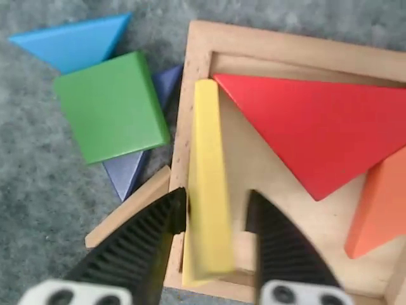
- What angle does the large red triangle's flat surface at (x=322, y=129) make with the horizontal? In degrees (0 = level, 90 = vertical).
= 1 deg
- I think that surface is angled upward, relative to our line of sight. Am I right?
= no
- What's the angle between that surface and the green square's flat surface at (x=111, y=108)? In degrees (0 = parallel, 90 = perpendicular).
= 2 deg
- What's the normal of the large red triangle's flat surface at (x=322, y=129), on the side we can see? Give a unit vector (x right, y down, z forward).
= (-0.09, 0.27, -0.96)
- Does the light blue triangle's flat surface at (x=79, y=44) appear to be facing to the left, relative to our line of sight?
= yes
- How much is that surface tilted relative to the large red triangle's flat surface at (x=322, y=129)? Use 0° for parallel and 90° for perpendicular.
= 4 deg
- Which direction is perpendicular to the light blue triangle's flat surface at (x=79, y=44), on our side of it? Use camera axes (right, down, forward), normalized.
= (-0.08, 0.34, -0.94)
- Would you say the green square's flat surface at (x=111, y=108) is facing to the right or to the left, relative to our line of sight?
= to the left
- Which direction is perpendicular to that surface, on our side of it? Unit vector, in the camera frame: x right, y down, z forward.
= (-0.12, 0.27, -0.95)
